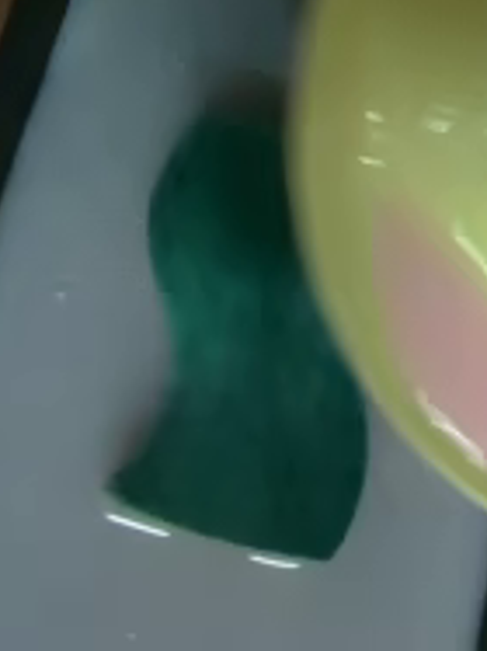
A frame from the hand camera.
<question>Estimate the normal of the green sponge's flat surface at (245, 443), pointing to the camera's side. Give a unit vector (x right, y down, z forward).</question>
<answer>(0.10, -0.15, -0.98)</answer>
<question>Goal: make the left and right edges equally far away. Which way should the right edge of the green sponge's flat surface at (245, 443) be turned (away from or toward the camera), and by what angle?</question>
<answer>Turn it 6 degrees toward the camera.</answer>
